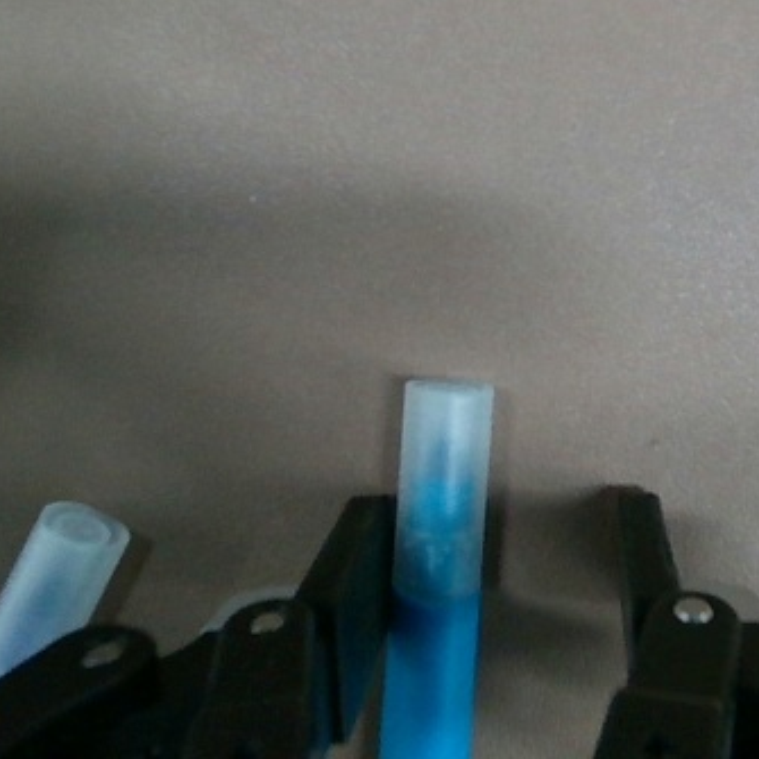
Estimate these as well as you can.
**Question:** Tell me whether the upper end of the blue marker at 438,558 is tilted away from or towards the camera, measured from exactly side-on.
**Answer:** Towards the camera.

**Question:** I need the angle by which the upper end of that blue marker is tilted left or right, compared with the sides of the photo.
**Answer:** 4 degrees right.

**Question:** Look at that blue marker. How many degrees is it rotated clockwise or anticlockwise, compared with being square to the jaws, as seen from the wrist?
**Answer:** 4 degrees clockwise.

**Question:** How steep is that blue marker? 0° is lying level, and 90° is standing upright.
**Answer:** 3 degrees.

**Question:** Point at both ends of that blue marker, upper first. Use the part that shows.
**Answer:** 449,383 and 425,758

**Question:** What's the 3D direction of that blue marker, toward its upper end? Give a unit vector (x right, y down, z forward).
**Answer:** [0.06, -0.99, -0.09]

